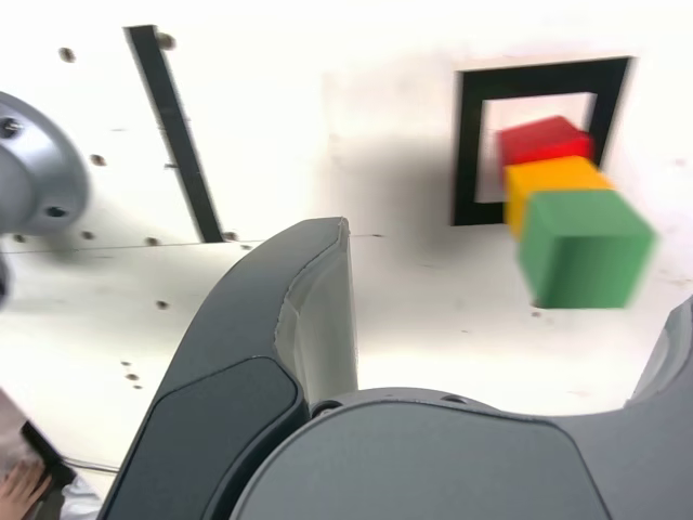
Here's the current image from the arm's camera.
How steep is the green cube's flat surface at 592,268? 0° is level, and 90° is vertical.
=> 3 deg
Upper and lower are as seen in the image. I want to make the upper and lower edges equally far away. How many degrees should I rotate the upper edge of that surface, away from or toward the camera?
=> turn it away from the camera by 37 deg
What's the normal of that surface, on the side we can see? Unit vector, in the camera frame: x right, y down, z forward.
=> (-0.08, 0.55, -0.83)
